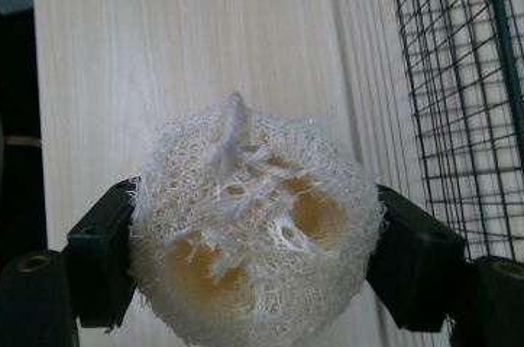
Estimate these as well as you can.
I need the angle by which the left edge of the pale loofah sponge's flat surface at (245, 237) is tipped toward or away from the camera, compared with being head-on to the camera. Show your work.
Normal (right, down, forward): x=0.07, y=0.15, z=-0.99
Result: toward the camera by 1°
